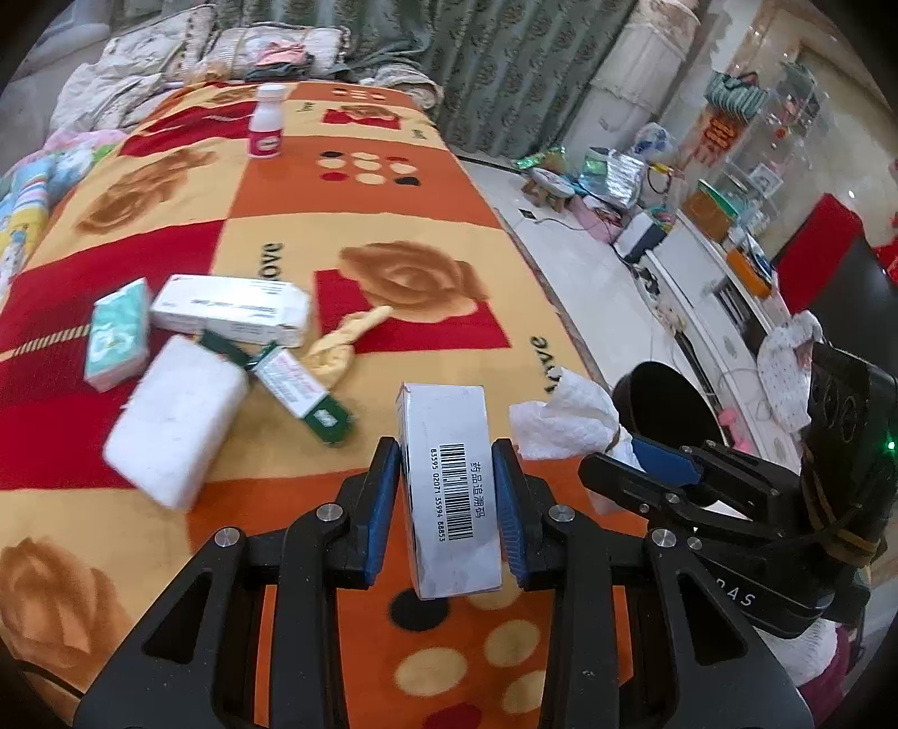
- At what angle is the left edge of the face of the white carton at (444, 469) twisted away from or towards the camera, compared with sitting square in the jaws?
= 13 degrees towards
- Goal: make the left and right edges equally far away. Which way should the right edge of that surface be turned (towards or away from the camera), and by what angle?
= turn it 14 degrees towards the camera
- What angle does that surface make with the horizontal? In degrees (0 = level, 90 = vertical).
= 15 degrees
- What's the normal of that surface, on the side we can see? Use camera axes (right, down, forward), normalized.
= x=0.25, y=-0.34, z=-0.91
